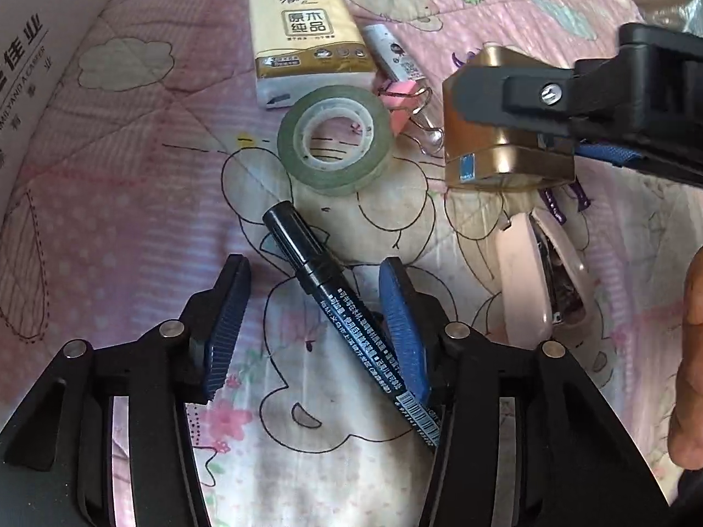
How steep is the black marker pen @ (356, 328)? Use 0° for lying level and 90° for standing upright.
1 deg

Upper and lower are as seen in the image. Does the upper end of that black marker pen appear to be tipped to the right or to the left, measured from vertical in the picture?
to the left

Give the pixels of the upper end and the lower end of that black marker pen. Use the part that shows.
(275, 204) and (440, 445)

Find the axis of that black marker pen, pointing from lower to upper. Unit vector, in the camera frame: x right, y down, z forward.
(-0.56, -0.82, 0.09)

